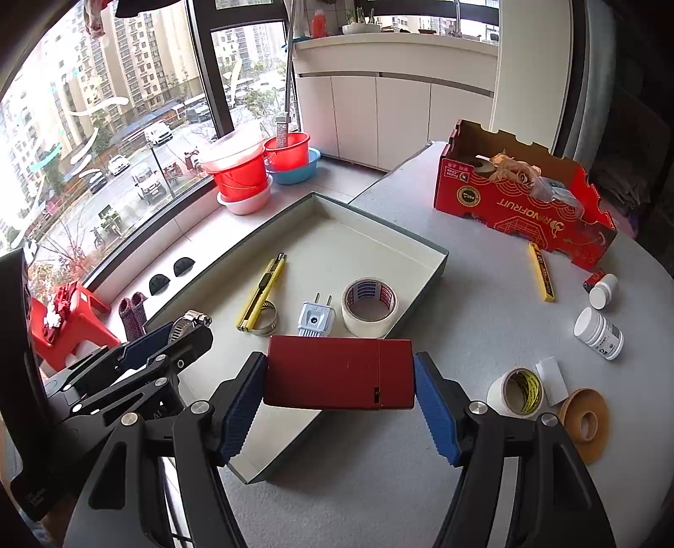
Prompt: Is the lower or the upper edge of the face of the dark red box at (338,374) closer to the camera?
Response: the lower edge

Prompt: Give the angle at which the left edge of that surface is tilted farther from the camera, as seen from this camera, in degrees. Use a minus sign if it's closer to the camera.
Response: 1

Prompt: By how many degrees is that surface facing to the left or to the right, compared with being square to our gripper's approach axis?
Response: to the left by 2°

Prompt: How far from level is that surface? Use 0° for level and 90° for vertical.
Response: 8°

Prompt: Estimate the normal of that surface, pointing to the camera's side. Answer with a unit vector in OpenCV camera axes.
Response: [-0.03, -0.54, -0.84]

